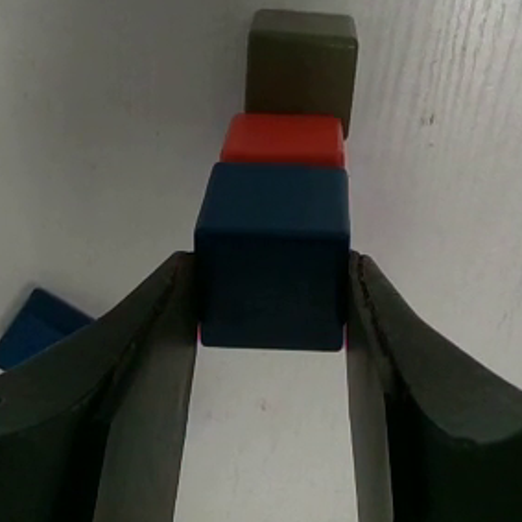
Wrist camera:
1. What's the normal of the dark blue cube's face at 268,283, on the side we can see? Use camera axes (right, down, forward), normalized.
x=-0.05, y=0.55, z=-0.83
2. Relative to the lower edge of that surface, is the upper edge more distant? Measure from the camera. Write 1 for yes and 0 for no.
0
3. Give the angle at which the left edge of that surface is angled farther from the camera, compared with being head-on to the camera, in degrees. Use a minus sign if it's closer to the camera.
3
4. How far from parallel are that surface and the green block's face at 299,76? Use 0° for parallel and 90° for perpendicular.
5 degrees
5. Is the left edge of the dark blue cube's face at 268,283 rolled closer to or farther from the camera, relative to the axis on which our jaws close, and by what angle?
0 degrees
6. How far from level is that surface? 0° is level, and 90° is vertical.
3 degrees
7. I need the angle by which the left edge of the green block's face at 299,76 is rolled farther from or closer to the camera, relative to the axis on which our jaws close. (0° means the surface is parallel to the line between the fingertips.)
farther from the camera by 2 degrees
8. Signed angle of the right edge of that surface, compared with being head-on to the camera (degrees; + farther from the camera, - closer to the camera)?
-2
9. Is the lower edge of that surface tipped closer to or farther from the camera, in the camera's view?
farther from the camera
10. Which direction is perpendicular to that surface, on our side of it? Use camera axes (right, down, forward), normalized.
x=-0.09, y=0.49, z=-0.87
